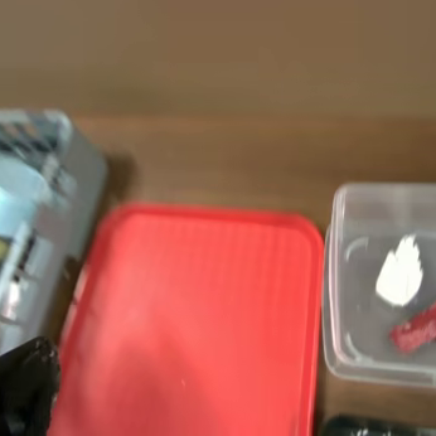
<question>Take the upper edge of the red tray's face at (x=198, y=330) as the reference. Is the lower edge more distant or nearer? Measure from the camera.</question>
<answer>Nearer.</answer>
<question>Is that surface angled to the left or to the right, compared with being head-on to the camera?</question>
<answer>Left.</answer>
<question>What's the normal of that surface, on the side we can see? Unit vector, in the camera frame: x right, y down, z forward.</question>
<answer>x=-0.19, y=-0.45, z=-0.87</answer>
